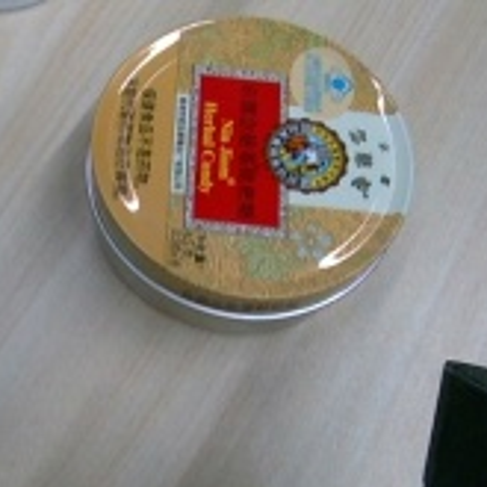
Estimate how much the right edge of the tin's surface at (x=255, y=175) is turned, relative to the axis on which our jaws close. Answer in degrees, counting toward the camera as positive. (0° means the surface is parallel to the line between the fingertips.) -2
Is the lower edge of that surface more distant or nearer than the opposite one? nearer
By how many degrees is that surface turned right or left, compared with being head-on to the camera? 15 degrees right
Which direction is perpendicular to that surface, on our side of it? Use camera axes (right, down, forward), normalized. (0.21, -0.43, -0.88)
